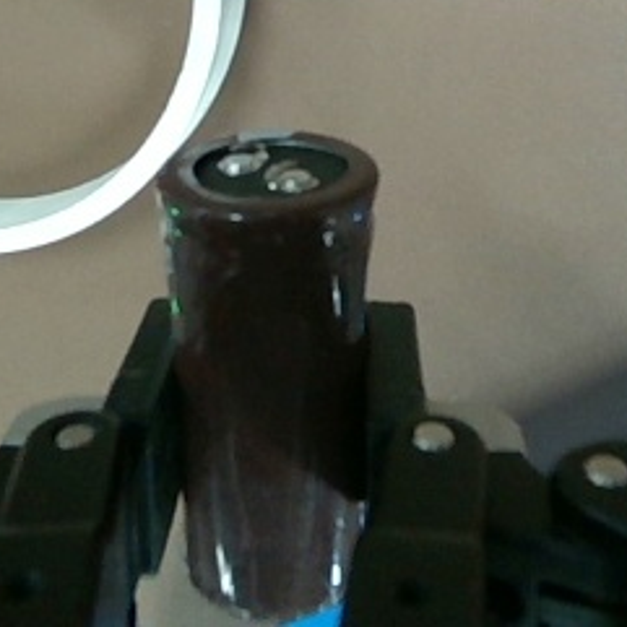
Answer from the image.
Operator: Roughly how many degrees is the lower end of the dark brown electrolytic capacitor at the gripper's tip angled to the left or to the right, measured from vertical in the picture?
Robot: 2° right
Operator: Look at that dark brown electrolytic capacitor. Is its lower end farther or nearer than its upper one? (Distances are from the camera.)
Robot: Farther
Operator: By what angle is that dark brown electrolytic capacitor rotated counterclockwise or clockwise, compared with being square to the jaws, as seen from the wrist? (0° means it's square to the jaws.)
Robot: 0°
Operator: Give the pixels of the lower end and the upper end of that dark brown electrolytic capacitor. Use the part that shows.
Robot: 276,620 and 261,134
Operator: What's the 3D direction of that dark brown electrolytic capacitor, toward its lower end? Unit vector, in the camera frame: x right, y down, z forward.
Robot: (0.02, 0.90, 0.44)
